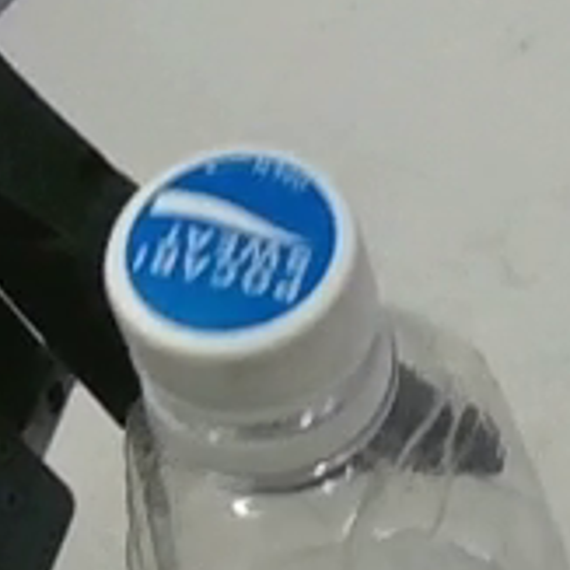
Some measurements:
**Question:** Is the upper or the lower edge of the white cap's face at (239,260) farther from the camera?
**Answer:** upper

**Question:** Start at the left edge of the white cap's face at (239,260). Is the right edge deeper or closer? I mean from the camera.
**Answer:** closer

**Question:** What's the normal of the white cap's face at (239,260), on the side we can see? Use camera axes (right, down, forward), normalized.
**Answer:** x=-0.12, y=-0.48, z=-0.87

